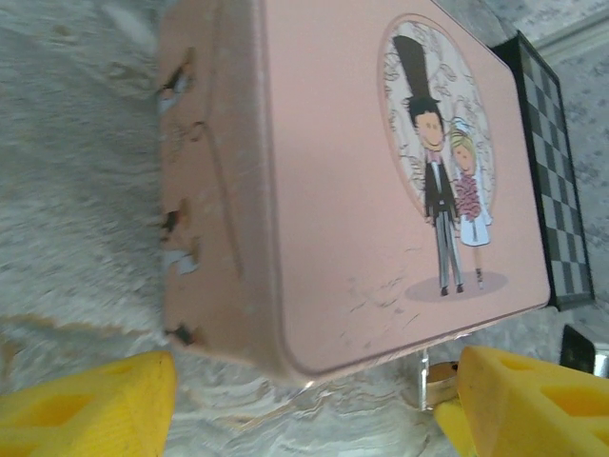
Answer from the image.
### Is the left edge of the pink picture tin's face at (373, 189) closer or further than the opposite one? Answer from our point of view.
Closer.

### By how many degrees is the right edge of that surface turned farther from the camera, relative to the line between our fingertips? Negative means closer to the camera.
43

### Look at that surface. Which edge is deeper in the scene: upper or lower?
The upper edge.

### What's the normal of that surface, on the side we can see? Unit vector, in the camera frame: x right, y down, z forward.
x=0.66, y=-0.14, z=-0.74

